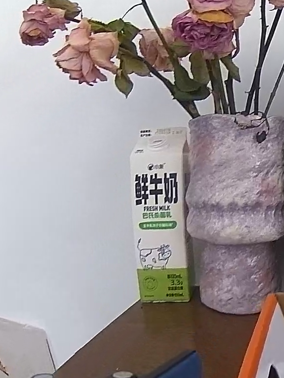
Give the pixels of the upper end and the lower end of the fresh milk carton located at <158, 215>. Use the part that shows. <157, 127> and <165, 304>
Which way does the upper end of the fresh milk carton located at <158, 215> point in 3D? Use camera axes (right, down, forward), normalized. [-0.05, -1.00, -0.06]
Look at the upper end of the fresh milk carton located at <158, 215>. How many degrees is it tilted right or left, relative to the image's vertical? left by 3°
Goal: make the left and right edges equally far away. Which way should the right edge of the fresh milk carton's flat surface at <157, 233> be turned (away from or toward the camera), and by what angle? turn it away from the camera by 14°
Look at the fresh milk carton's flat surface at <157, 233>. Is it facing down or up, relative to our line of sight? down
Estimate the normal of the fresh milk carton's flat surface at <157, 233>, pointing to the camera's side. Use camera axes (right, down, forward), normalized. [-0.28, 0.08, -0.96]
